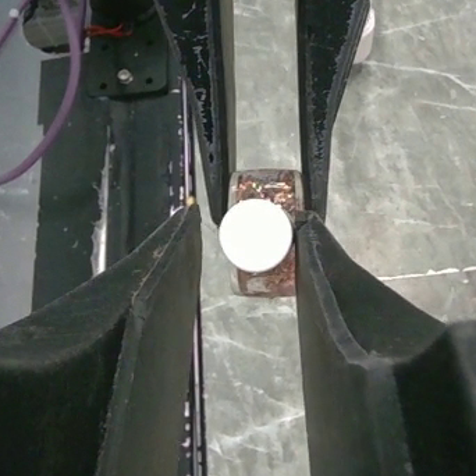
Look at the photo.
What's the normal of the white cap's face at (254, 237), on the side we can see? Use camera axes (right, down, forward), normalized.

[-0.14, -0.08, -0.99]

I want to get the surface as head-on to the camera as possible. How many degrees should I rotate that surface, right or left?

Turn it right by 7 degrees.

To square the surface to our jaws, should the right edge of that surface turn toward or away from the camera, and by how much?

Turn it away from the camera by 5 degrees.

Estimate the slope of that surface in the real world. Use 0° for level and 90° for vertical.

11 degrees.

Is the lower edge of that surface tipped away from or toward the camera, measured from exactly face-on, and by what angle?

Toward by 4 degrees.

